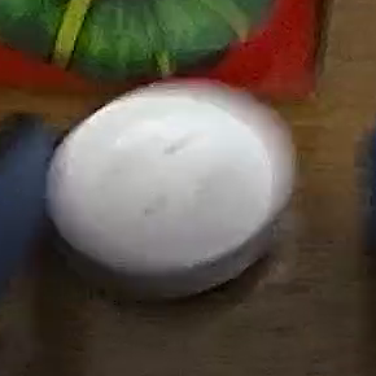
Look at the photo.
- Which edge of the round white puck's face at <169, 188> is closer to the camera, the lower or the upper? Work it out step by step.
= Normal (right, down, forward): [-0.06, -0.51, -0.86]
Result: The lower edge
